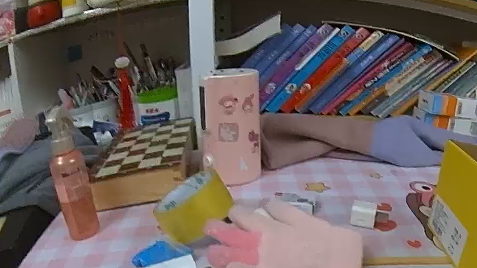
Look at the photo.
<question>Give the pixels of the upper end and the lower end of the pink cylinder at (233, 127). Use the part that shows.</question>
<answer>(231, 70) and (236, 185)</answer>
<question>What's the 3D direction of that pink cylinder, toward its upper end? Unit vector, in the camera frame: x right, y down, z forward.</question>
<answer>x=-0.06, y=-0.96, z=-0.27</answer>
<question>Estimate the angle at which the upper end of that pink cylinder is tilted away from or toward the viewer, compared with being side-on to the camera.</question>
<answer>toward by 15°</answer>
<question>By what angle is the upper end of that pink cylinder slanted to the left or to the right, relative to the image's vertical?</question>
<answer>left by 3°</answer>
